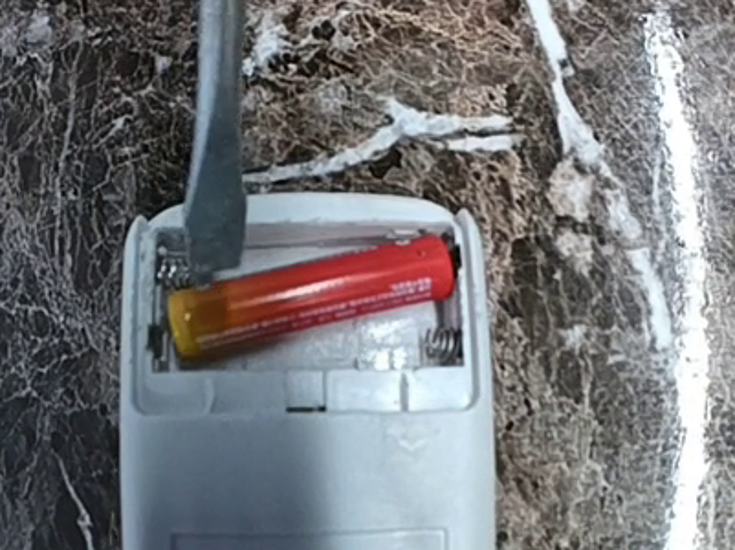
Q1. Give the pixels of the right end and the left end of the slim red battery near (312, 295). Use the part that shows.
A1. (454, 263) and (171, 330)

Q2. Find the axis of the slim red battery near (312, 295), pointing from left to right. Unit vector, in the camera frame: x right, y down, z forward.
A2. (0.96, -0.22, 0.18)

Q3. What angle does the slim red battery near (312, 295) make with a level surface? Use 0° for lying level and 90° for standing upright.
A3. 20 deg

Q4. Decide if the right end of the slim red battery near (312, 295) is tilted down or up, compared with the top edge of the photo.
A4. up

